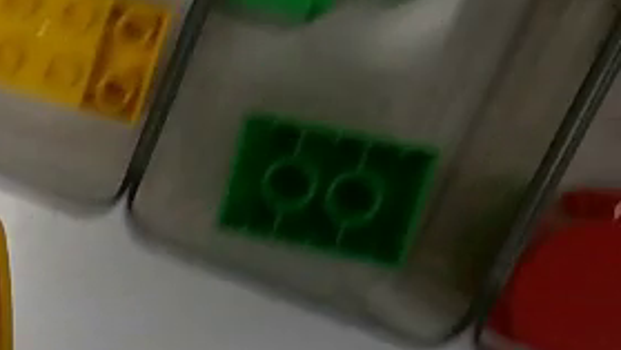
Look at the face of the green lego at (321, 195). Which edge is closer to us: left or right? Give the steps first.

Normal (right, down, forward): [0.18, -0.06, -0.98]
Result: left

